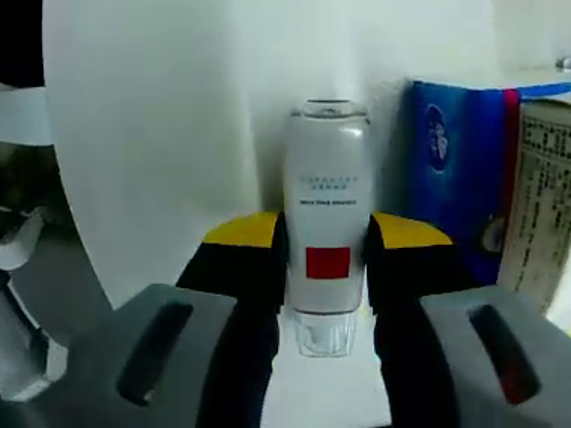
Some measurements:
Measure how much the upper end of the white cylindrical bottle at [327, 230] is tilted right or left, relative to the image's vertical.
3° right.
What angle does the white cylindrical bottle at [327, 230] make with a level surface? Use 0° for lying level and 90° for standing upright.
3°.
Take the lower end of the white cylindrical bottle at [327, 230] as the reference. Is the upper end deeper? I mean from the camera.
No.
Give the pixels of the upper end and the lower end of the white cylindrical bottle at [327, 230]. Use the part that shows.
[332, 101] and [320, 356]
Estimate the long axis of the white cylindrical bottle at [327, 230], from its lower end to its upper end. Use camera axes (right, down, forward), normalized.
[0.01, -0.91, -0.41]
